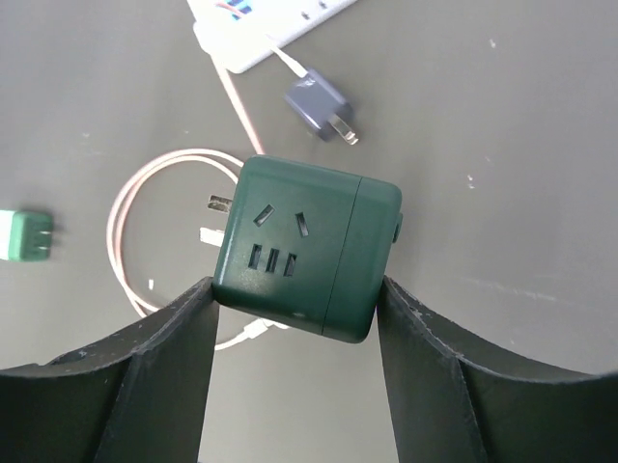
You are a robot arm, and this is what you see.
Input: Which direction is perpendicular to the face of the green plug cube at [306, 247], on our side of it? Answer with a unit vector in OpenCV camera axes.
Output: [-0.15, -0.10, -0.98]
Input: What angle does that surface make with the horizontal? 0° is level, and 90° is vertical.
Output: 9°.
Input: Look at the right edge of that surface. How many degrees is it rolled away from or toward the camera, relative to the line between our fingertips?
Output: Toward by 9°.
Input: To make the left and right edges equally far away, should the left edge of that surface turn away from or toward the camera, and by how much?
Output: Turn it toward the camera by 9°.
